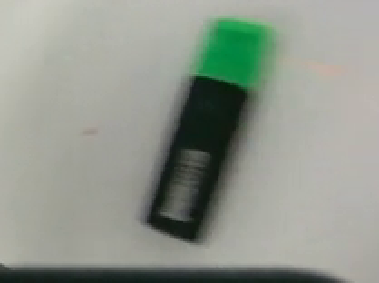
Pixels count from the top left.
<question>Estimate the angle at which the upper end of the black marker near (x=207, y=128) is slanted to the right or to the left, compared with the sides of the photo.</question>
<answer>Right by 20°</answer>
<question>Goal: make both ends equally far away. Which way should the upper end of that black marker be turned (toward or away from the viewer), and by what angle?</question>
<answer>Turn it toward the viewer by 17°</answer>
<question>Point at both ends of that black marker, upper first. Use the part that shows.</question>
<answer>(x=246, y=21) and (x=169, y=233)</answer>
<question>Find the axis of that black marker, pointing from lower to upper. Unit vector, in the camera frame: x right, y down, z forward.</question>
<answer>x=0.32, y=-0.91, z=0.27</answer>
